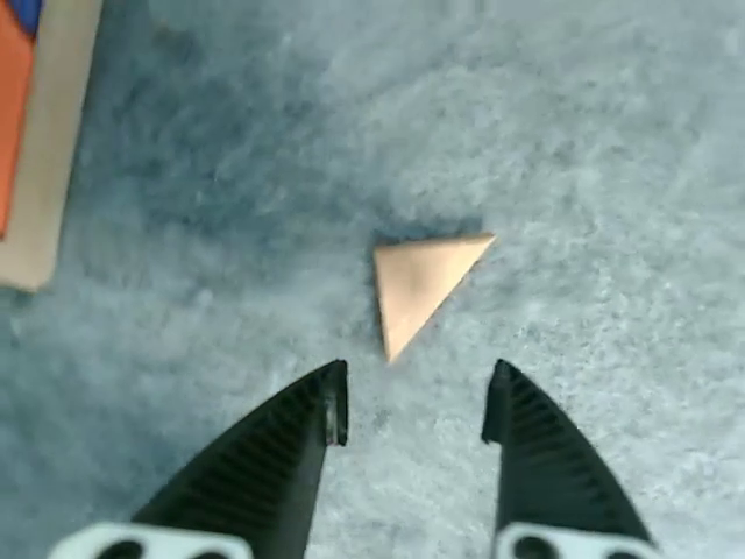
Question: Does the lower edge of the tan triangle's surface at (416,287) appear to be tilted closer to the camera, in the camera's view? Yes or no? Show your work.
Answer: Normal (right, down, forward): (0.04, 0.27, -0.96)
Result: No

